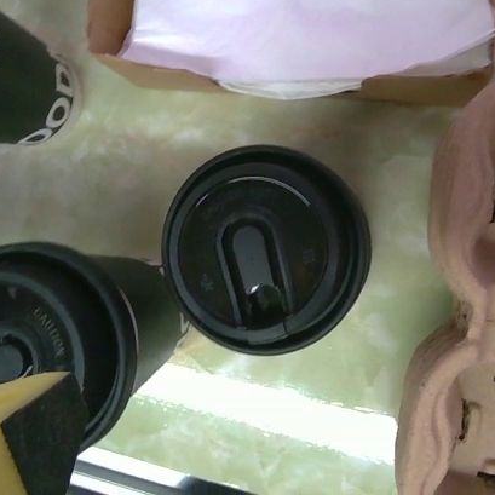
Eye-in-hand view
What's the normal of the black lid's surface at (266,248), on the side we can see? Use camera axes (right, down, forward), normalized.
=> [-0.29, 0.00, -0.96]
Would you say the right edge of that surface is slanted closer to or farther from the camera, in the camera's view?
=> closer
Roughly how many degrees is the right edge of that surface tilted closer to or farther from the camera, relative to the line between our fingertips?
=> closer by 9 degrees
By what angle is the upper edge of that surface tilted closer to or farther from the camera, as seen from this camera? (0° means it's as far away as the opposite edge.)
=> 0 degrees
